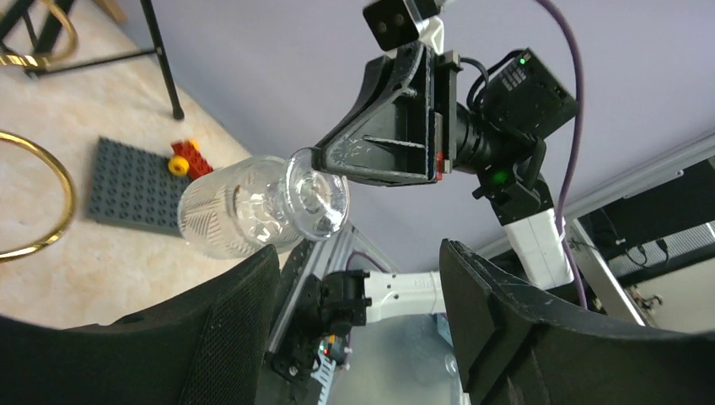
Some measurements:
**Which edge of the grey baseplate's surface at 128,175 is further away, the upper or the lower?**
The upper edge

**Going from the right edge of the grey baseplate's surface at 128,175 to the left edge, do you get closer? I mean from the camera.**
Yes

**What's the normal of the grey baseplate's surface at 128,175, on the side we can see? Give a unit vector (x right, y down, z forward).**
[0.71, -0.48, -0.51]

